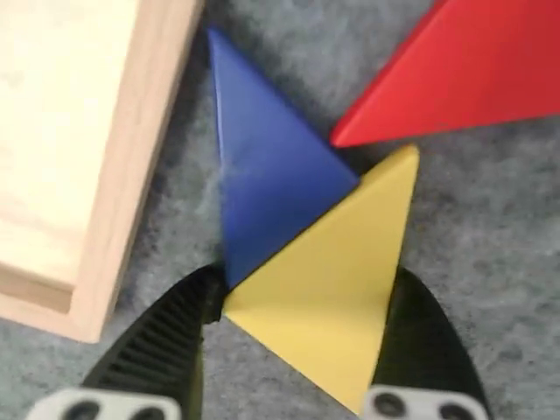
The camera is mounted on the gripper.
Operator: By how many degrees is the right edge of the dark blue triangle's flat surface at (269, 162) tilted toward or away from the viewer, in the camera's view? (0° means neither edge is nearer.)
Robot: toward the viewer by 5 degrees
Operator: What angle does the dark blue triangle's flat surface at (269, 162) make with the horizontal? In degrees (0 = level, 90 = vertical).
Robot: 1 degree
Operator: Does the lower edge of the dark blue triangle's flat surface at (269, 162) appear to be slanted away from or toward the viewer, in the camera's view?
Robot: away from the viewer
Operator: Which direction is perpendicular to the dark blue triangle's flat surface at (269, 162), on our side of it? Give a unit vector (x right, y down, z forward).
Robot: [-0.05, 0.49, -0.87]
